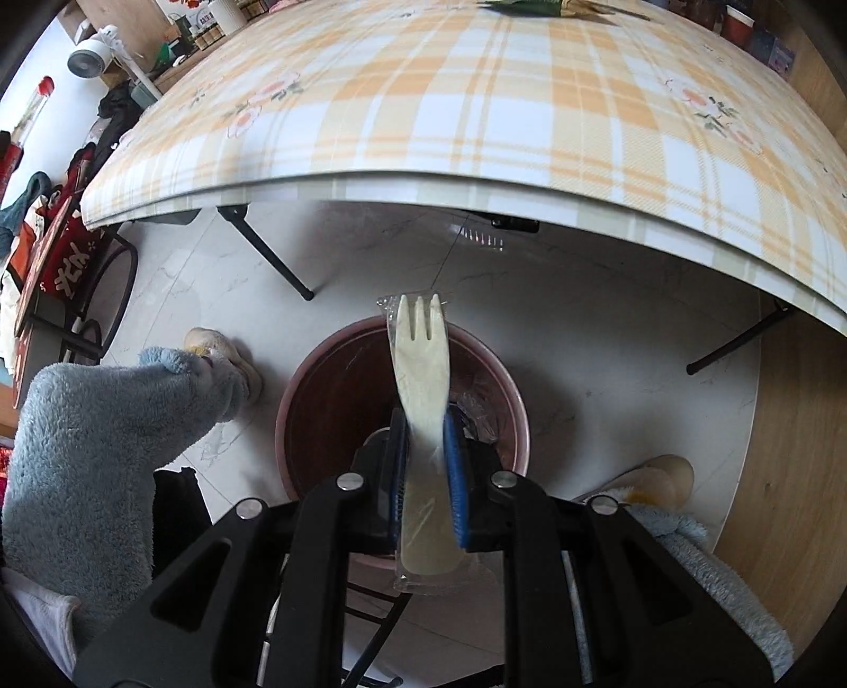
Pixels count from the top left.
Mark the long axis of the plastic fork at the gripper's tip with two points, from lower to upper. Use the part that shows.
(430,574) and (420,294)
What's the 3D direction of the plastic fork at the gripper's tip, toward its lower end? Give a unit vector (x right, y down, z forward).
(0.03, 0.92, -0.39)
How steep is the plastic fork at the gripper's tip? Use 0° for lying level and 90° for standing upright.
5°
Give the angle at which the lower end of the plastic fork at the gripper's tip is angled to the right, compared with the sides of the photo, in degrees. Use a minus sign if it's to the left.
2
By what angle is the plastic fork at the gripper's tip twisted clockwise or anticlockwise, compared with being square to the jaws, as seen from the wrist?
3° anticlockwise
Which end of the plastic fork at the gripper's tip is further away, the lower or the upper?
upper
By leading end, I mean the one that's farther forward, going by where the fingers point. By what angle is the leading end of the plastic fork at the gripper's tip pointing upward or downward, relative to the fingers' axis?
51° up
